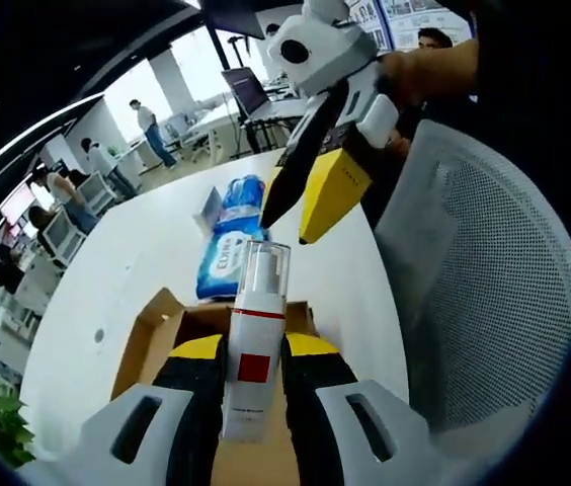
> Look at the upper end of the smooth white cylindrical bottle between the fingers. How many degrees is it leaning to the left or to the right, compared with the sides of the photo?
right by 7 degrees
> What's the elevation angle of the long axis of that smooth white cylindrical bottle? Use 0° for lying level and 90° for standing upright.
19 degrees
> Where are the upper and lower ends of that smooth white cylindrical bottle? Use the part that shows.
[266, 240] and [241, 443]
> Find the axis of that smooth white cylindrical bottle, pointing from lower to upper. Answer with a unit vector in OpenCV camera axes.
(0.06, -0.92, 0.40)
